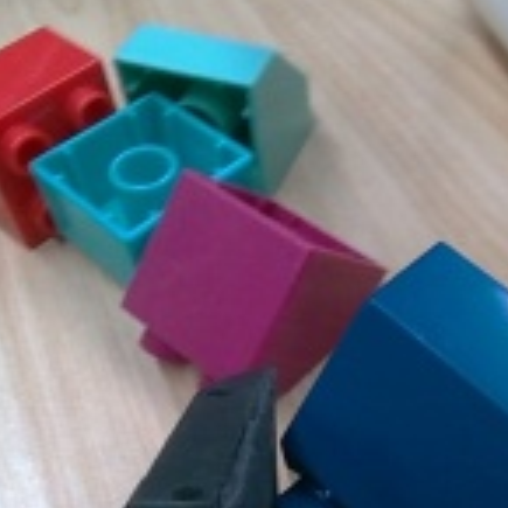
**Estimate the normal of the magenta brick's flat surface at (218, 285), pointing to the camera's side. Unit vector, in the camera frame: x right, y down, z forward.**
[-0.57, -0.12, -0.81]

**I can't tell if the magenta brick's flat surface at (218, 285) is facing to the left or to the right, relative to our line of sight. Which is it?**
Left.

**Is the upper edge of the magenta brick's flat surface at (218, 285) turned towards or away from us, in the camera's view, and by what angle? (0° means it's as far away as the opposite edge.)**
Away by 6 degrees.

